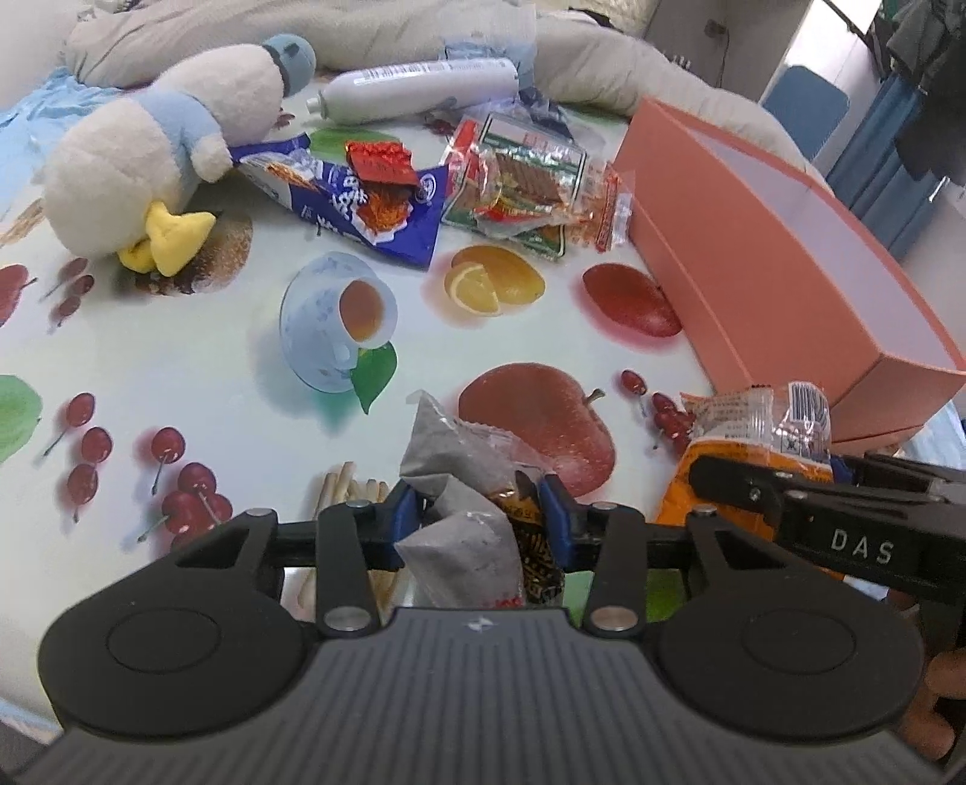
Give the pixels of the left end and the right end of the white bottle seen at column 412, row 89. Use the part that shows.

column 307, row 109 and column 518, row 80

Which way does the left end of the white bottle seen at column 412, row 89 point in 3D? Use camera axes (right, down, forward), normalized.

(-0.89, 0.34, -0.30)

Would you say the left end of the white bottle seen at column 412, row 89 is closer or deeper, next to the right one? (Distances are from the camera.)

Closer

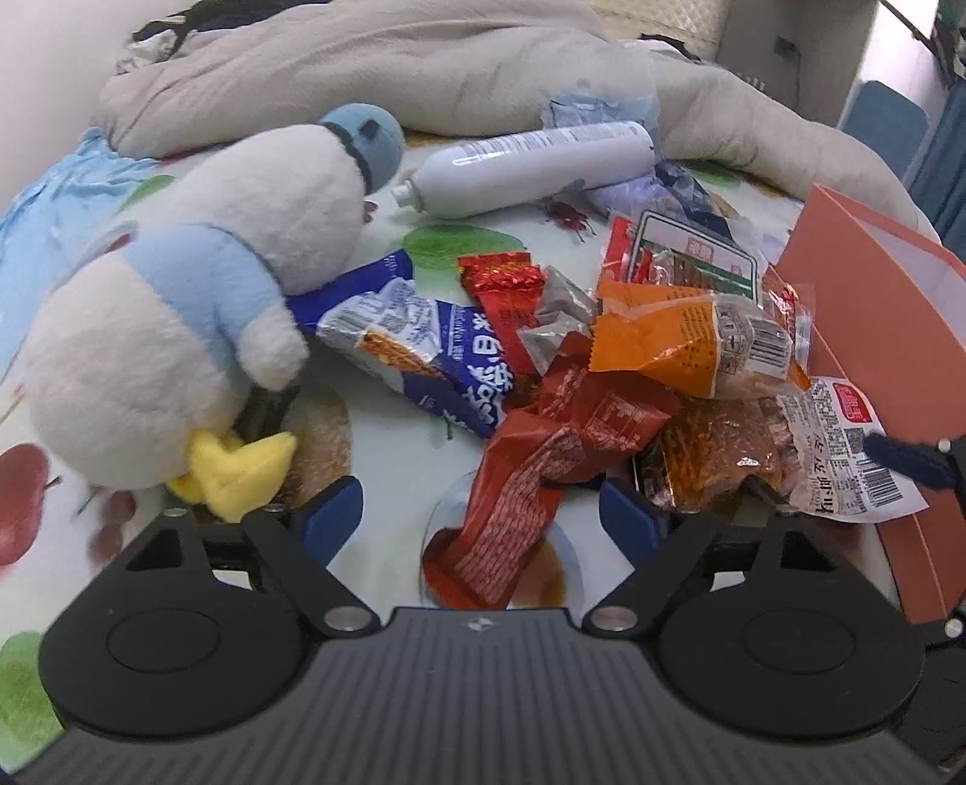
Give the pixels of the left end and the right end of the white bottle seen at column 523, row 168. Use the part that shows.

column 394, row 201 and column 653, row 147

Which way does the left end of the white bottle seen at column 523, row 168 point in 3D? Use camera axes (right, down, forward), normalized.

(-0.93, 0.34, -0.16)

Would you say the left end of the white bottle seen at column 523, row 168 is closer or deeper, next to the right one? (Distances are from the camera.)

Closer

